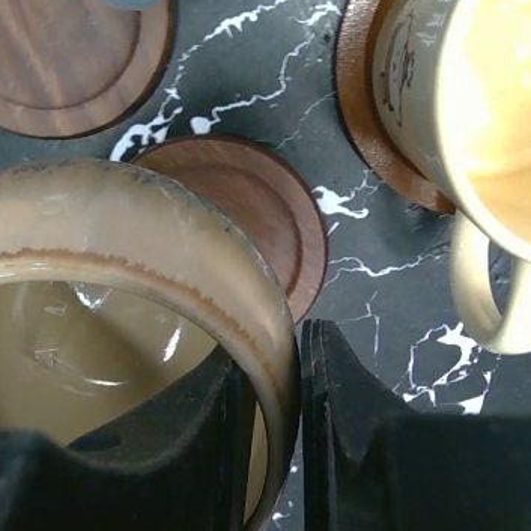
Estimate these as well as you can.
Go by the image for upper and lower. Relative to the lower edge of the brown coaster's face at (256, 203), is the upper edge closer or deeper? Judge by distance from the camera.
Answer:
Closer
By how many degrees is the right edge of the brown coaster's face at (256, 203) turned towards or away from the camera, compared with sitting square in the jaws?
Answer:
0 degrees
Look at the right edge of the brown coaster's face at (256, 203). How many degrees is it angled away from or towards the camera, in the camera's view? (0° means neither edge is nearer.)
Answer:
4 degrees towards
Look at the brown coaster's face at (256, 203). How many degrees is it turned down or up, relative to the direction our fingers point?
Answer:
29 degrees up
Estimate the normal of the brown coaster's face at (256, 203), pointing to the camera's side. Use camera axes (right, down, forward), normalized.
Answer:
[-0.05, 0.36, -0.93]
